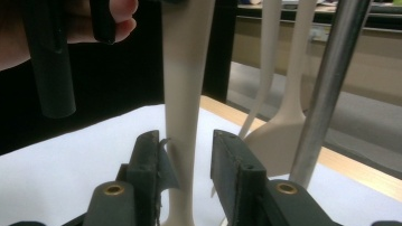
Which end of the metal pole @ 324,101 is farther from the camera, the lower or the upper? lower
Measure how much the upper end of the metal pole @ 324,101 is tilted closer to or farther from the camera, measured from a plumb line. 0°
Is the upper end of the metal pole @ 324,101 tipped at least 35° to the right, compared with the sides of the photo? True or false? false
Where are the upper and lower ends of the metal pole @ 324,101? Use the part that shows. 356,0 and 297,185
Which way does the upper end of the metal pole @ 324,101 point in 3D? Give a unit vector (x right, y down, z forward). [0.02, -0.90, -0.44]
